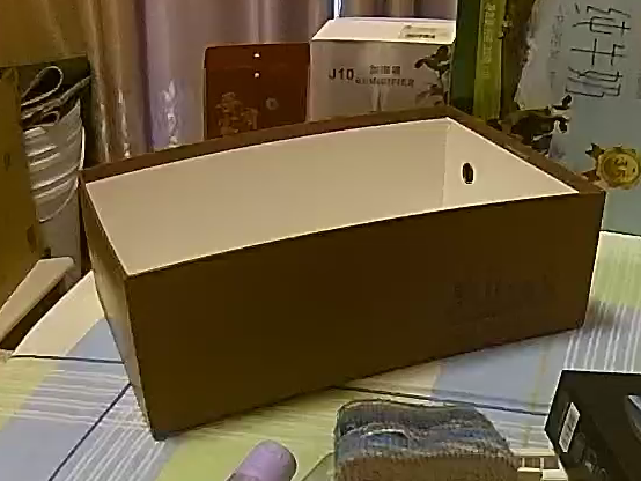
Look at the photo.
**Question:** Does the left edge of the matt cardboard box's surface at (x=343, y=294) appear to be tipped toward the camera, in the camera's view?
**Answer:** Yes

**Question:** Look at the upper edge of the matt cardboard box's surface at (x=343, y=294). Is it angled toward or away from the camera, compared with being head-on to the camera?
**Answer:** Toward

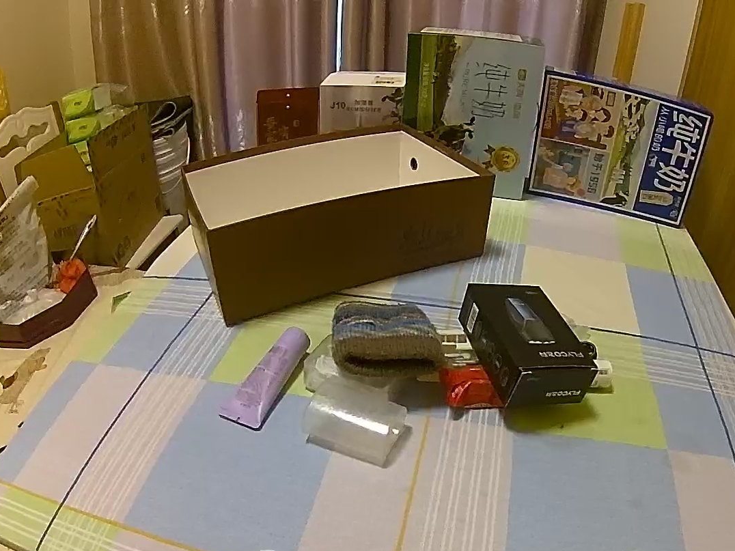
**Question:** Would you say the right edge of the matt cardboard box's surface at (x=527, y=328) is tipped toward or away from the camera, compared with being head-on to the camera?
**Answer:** Away

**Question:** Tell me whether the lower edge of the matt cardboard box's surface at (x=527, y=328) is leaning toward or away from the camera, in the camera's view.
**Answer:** Toward

